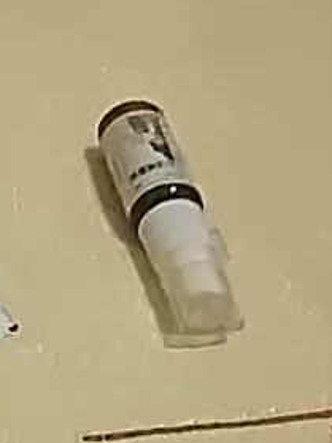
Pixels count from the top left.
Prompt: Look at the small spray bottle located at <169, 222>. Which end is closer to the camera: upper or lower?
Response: lower

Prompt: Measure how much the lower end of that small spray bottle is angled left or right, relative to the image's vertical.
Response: 22° right

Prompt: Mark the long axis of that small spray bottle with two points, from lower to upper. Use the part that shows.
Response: <217, 343> and <119, 103>

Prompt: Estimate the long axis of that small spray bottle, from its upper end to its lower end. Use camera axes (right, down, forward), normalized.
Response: [0.31, 0.76, -0.57]

